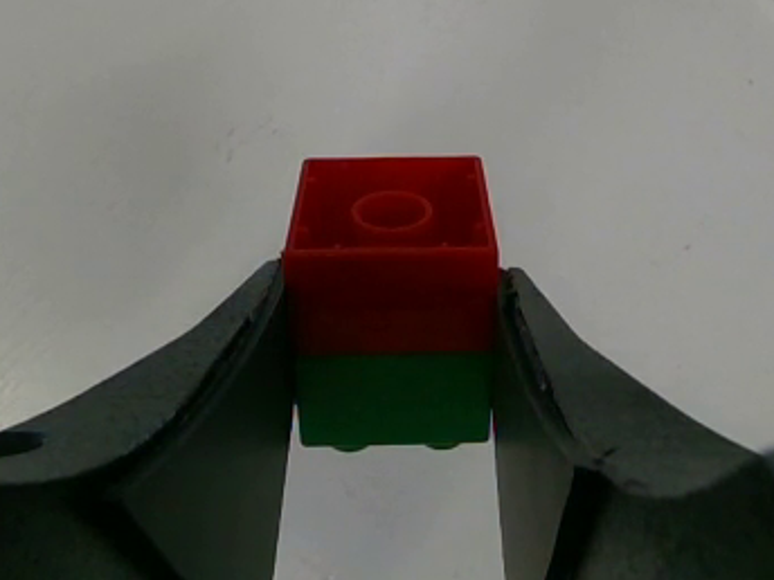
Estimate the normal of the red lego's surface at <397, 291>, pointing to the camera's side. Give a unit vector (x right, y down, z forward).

x=0.00, y=0.57, z=-0.82

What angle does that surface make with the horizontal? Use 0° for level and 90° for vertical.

44°

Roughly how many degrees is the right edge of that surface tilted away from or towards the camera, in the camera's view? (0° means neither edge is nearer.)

1° away

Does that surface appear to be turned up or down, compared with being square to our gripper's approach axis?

up

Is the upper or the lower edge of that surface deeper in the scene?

lower

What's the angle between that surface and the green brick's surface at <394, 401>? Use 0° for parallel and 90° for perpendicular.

2°

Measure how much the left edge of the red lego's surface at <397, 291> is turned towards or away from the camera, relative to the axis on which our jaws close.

3° towards

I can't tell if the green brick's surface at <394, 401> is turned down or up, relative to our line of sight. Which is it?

down

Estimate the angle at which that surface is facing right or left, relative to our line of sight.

1° left

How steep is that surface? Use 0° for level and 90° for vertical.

46°

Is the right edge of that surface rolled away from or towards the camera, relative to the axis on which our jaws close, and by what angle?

2° away

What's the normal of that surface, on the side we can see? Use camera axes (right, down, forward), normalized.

x=-0.02, y=0.59, z=-0.81

